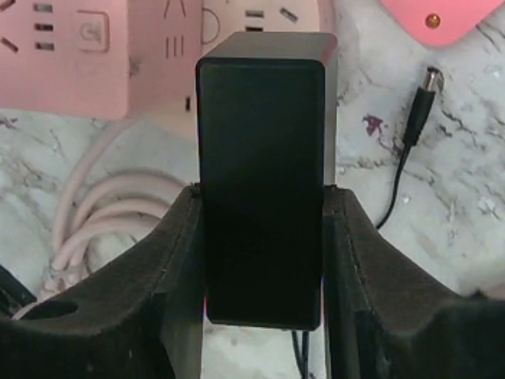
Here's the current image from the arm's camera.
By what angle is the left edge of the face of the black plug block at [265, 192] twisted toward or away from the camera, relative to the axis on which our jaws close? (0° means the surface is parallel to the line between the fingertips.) Away by 3 degrees.
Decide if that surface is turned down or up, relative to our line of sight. Down.
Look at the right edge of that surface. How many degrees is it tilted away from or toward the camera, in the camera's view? Toward by 7 degrees.
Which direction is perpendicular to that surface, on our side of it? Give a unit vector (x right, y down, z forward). [-0.14, 0.33, -0.93]
